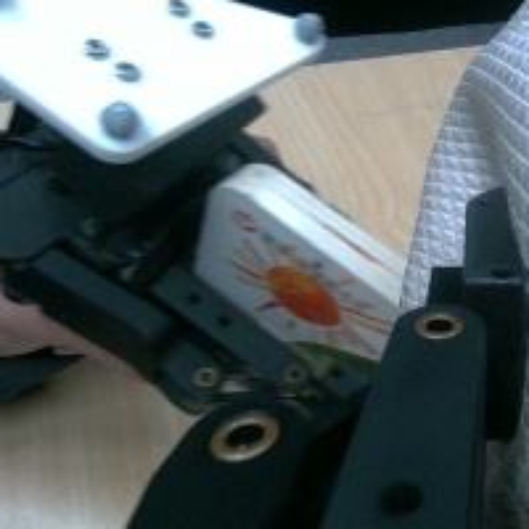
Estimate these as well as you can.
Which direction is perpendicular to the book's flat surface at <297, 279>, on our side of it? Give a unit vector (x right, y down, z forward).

x=-0.61, y=0.56, z=-0.56

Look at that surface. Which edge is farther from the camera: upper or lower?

Lower

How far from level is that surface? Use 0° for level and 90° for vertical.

84 degrees

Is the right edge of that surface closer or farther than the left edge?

Closer

